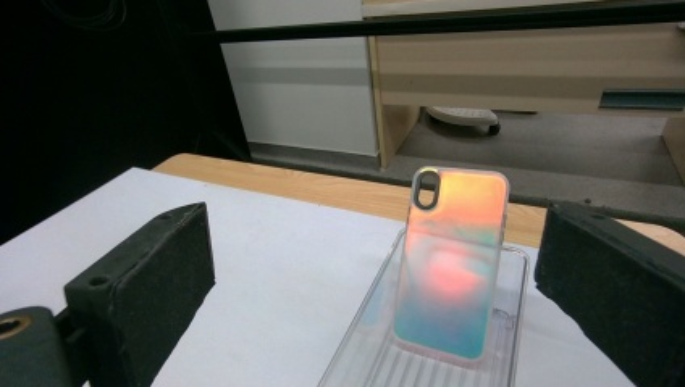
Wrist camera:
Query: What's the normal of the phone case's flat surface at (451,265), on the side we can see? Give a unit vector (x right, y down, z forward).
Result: (-0.38, -0.10, -0.92)
